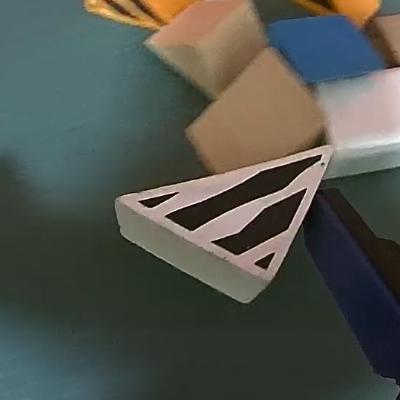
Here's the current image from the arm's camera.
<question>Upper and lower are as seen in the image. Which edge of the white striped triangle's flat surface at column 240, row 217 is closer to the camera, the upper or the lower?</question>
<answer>the lower edge</answer>
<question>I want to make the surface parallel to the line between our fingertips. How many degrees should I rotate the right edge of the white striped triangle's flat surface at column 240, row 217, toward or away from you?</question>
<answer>turn it away from me by 3 degrees</answer>
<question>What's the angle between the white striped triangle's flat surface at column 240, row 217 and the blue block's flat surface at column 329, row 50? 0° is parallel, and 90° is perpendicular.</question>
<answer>24 degrees</answer>
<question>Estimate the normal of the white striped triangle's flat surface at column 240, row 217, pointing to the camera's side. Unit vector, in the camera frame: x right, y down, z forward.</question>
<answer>x=0.07, y=-0.68, z=-0.73</answer>
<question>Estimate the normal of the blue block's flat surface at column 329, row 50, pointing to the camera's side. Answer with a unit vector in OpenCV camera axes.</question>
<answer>x=0.10, y=-0.32, z=-0.94</answer>
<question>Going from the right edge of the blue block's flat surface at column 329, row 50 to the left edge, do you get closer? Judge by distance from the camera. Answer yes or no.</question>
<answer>yes</answer>
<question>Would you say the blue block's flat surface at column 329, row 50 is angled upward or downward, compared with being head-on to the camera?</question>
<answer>upward</answer>
